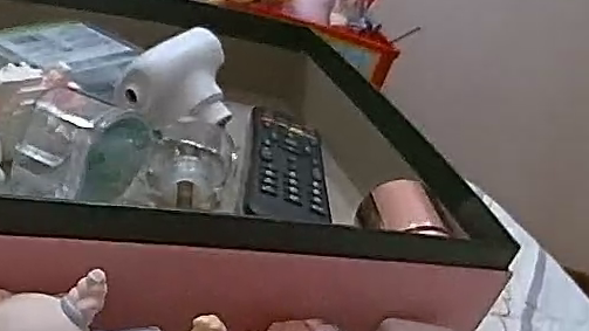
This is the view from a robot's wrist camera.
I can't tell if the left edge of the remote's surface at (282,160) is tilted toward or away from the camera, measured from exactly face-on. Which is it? Toward the camera.
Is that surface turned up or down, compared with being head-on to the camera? Up.
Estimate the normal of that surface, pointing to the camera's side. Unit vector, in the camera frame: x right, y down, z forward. [0.35, -0.86, -0.37]
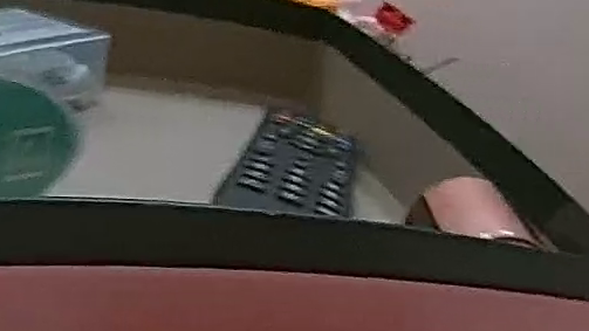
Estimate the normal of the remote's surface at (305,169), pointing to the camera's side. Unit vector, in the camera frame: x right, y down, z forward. [0.32, -0.90, -0.31]
